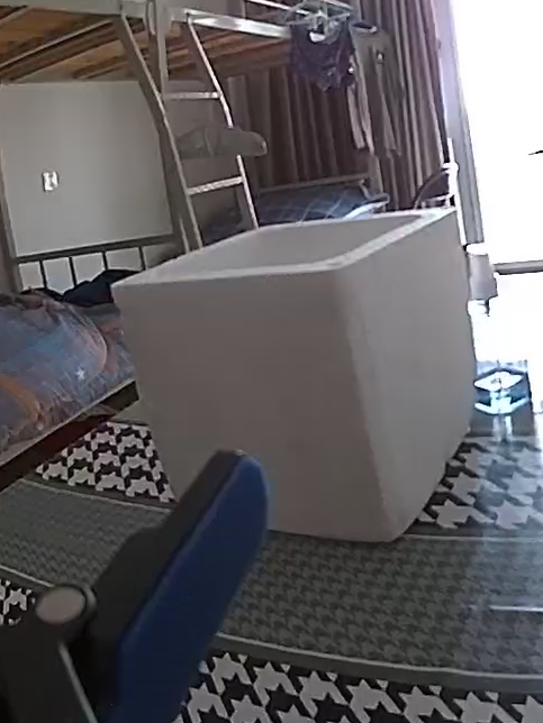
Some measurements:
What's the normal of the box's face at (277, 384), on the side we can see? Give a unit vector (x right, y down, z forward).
[-0.54, 0.37, -0.76]
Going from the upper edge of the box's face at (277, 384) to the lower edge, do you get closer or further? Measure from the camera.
further
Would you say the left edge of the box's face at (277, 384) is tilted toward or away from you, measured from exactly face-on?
away from me
